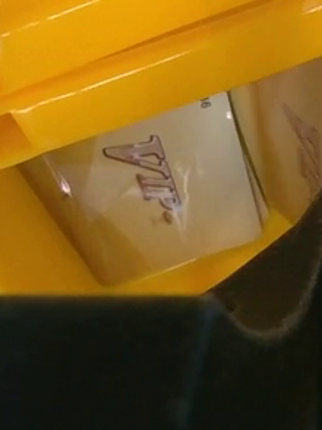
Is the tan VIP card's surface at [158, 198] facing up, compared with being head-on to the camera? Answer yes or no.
No.

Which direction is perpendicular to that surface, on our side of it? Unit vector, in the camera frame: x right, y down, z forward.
[0.05, 0.63, -0.77]

